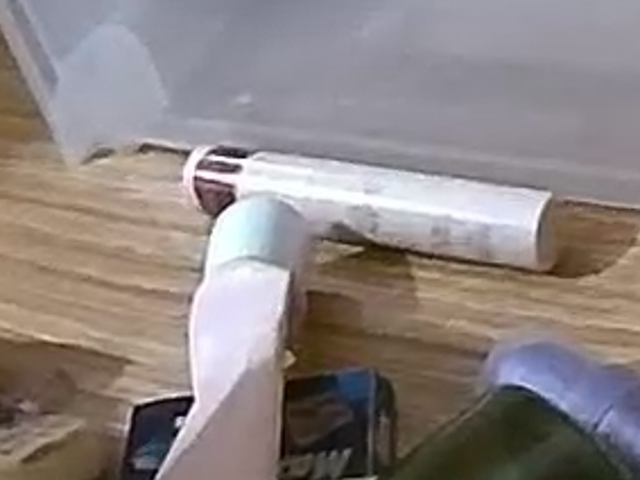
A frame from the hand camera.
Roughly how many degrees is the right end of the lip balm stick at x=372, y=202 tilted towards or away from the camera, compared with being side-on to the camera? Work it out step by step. Ends: right x=558, y=243; left x=186, y=161
Axis, left to right (right, down, forward): [0.84, 0.20, -0.51]
Result: 30° towards the camera
